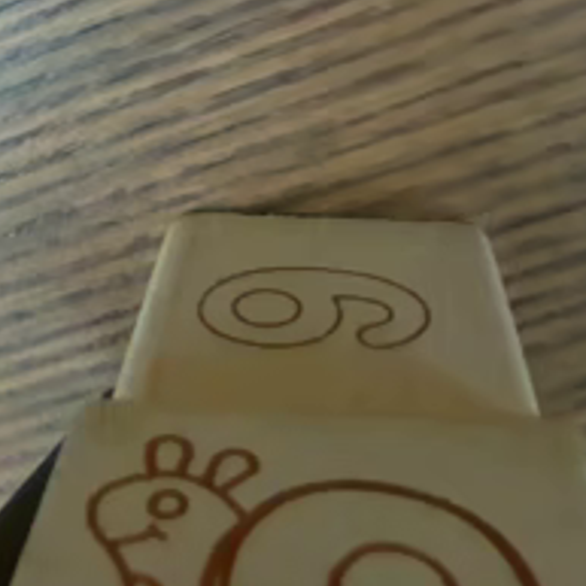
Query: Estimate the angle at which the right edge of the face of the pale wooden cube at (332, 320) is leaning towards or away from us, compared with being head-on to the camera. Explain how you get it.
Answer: Normal (right, down, forward): (0.03, -0.79, -0.62)
Result: 5° away from us
